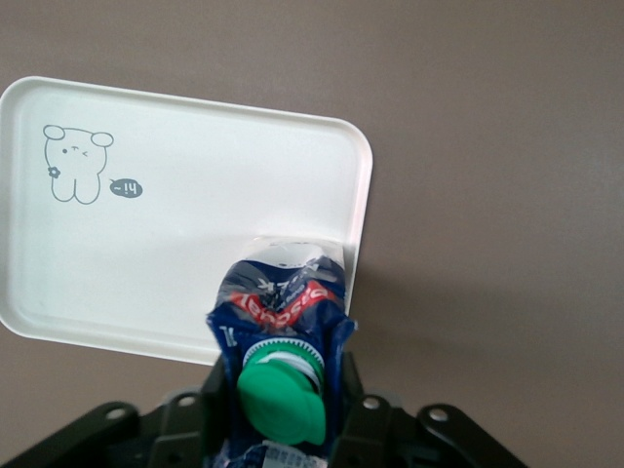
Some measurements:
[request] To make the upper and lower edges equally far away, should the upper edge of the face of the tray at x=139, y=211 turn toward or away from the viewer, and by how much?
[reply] turn it away from the viewer by 4 degrees
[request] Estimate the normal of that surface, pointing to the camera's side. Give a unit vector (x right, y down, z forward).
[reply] [-0.04, 0.12, -0.99]
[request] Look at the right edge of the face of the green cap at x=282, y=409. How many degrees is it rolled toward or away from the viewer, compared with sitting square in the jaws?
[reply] toward by 15 degrees
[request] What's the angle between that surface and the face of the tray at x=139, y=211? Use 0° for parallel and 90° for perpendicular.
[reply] 13 degrees
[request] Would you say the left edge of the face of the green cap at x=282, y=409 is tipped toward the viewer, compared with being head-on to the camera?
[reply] no
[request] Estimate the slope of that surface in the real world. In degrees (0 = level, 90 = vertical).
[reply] 13 degrees
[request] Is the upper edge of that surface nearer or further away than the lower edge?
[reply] nearer
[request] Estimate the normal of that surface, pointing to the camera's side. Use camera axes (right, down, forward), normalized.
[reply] [-0.26, 0.11, -0.96]
